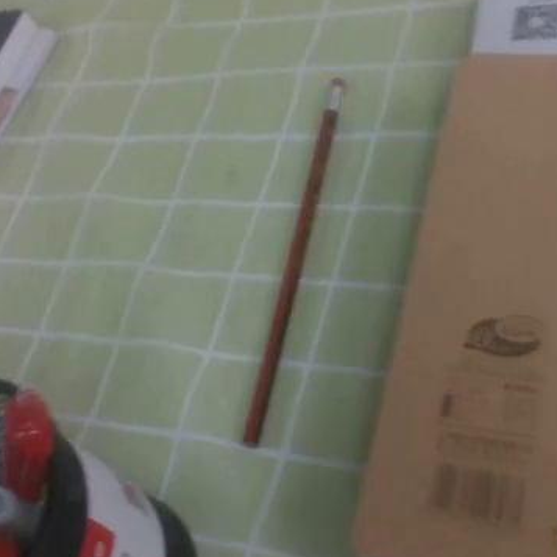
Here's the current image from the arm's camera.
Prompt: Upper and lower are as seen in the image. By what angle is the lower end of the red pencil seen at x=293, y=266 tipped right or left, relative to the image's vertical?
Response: left by 14 deg

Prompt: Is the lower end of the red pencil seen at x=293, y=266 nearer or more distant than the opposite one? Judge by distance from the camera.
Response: nearer

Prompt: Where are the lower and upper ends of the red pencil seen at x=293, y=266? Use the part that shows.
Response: x=250, y=445 and x=339, y=78

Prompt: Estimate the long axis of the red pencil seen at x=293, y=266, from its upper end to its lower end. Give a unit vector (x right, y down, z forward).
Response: (-0.21, 0.85, -0.48)

